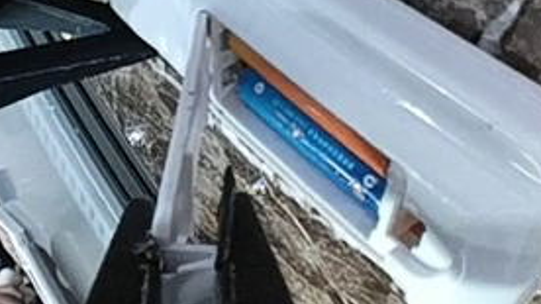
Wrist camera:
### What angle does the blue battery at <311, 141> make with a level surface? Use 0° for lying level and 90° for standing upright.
3°

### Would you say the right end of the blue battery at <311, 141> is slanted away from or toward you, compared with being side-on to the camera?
toward

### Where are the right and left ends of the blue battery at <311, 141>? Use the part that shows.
<385, 203> and <238, 77>

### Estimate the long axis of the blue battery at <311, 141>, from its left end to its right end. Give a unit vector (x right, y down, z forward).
[0.60, 0.58, -0.55]

